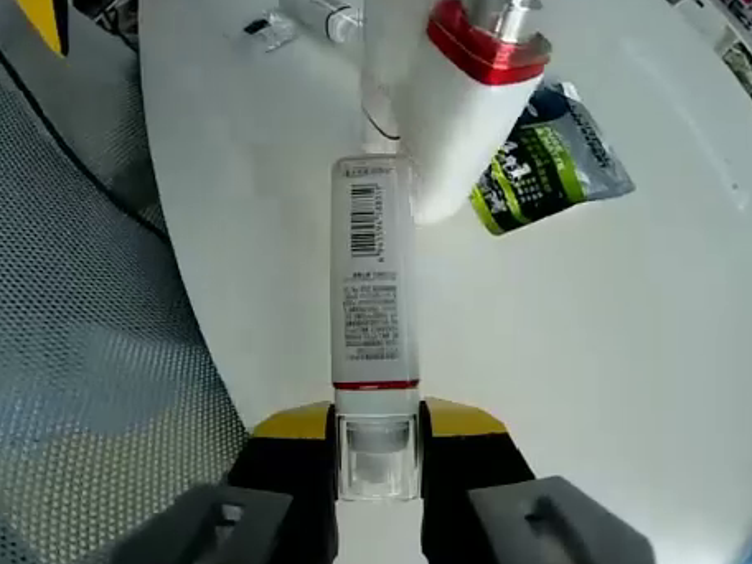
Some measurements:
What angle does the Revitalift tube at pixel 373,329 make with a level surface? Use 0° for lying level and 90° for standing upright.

2°

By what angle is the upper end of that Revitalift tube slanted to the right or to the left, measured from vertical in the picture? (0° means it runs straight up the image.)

2° to the left

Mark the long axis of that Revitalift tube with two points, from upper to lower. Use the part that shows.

369,155 and 379,501

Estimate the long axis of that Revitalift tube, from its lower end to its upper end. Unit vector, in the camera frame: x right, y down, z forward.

[-0.03, -0.98, 0.19]

